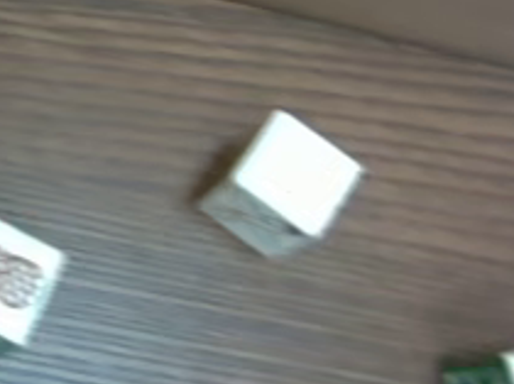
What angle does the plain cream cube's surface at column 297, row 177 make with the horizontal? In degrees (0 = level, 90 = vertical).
4 deg.
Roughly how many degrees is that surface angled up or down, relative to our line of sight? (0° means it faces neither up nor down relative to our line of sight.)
Up by 19 deg.
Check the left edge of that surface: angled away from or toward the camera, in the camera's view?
Toward.
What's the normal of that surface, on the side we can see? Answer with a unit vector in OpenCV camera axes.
[0.42, -0.28, -0.86]
